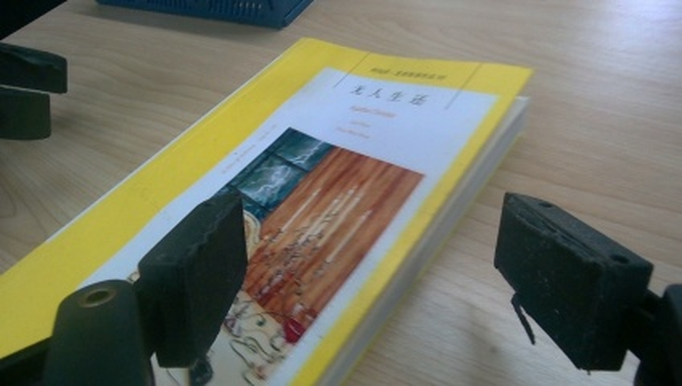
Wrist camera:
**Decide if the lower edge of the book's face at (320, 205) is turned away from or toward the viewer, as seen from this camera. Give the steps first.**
Normal (right, down, forward): x=-0.25, y=-0.60, z=-0.76
Result: Toward the viewer.

